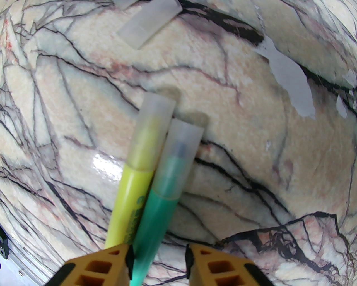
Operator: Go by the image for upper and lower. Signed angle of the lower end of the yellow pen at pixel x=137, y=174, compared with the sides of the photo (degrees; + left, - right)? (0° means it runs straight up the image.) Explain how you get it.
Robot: Ends: lower x=116, y=251; upper x=161, y=95
Result: 16
